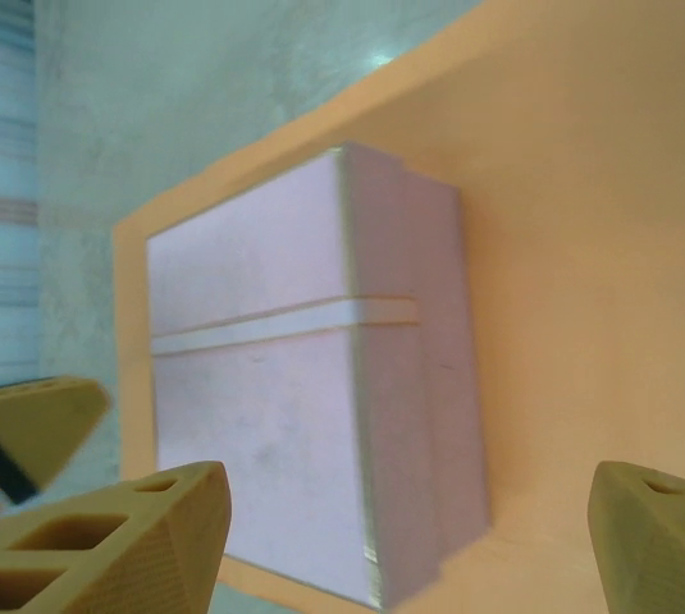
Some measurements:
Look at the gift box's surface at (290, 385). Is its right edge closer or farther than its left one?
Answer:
closer
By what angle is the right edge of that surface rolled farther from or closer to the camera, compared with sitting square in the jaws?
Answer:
closer to the camera by 40°
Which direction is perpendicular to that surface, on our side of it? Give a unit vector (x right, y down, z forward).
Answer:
x=-0.74, y=0.00, z=-0.67
